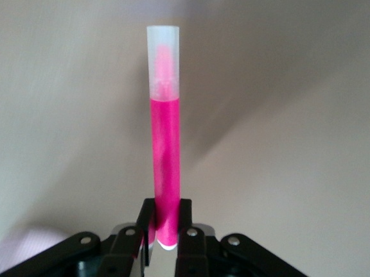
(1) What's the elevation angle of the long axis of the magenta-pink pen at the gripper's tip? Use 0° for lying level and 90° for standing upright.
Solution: 16 degrees
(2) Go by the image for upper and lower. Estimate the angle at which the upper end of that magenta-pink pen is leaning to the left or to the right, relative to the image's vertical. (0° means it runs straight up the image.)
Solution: 1 degree to the left
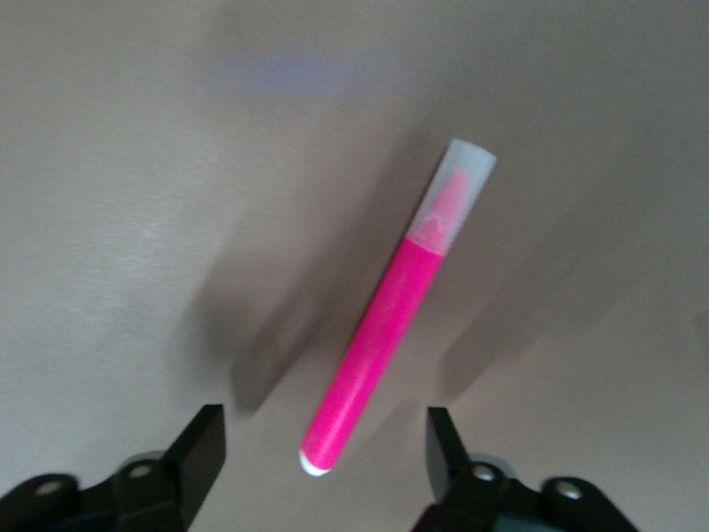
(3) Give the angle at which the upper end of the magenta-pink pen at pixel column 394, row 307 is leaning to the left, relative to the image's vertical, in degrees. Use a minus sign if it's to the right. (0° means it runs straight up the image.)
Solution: -27
